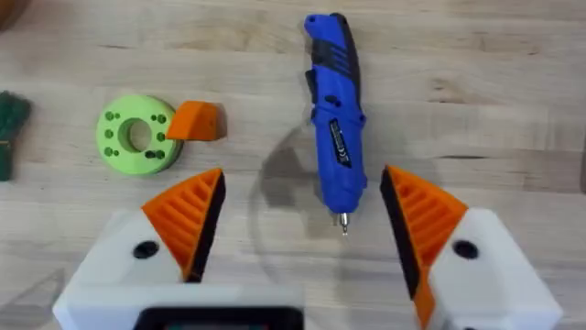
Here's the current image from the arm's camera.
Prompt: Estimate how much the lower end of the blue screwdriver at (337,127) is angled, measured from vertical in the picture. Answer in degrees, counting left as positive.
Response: -2

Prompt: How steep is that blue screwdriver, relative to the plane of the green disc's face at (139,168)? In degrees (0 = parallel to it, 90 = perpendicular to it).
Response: 2°

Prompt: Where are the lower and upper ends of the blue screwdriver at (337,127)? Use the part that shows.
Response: (341,235) and (334,12)

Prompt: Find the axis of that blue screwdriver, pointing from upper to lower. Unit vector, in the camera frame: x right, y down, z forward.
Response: [0.03, 1.00, 0.02]

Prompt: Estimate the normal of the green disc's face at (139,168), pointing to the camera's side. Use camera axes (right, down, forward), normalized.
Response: [-0.07, 0.06, -1.00]

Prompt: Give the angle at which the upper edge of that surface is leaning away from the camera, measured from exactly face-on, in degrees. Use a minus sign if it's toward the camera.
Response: -4

